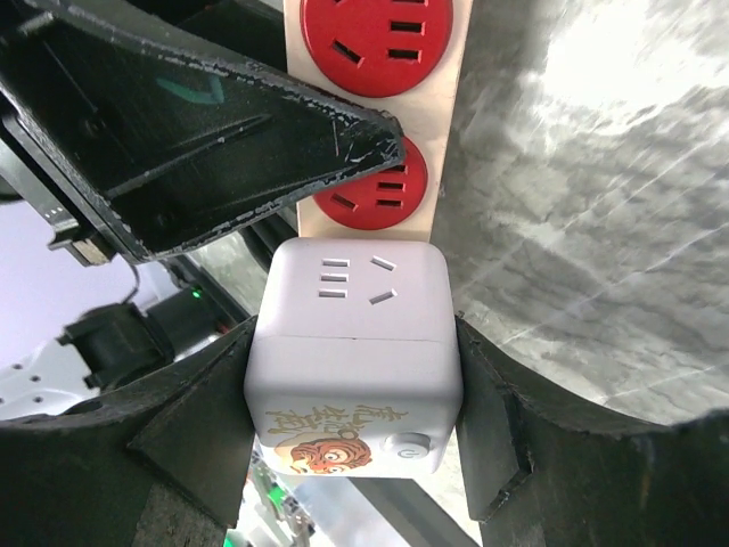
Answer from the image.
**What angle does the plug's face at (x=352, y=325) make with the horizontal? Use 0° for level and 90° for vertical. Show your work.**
Normal (right, down, forward): (0.01, -0.67, -0.74)
Up: (-0.72, 0.47, -0.51)
Result: 87 deg

